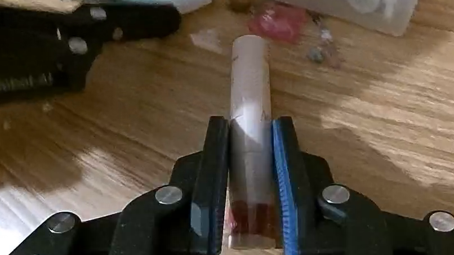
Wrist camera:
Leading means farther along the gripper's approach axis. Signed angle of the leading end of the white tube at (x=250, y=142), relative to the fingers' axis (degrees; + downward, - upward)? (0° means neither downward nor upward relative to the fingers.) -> -37
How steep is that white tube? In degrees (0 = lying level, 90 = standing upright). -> 1°.
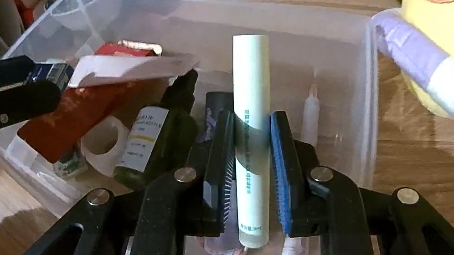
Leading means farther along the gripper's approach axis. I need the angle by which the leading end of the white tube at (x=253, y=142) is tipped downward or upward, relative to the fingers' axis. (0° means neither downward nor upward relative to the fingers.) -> 68° upward.
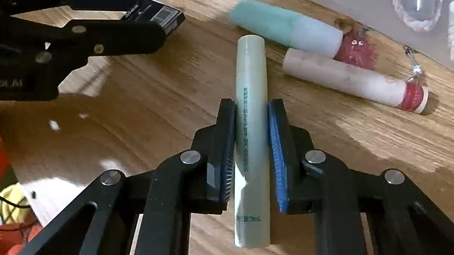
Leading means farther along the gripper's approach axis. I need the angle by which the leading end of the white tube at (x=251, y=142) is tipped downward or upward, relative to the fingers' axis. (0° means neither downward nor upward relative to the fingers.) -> 45° upward.
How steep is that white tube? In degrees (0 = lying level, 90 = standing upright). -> 7°.
